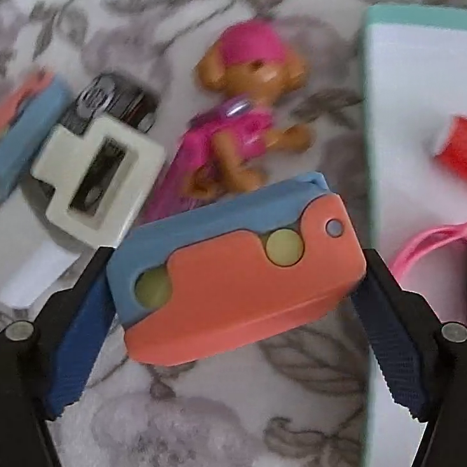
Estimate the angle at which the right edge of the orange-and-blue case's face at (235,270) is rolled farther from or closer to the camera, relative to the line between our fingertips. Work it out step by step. Normal (right, down, forward): (-0.04, -0.18, -0.98)
Line between the fingertips: (1.00, 0.00, 0.01)
Result: Closer to the camera by 3°
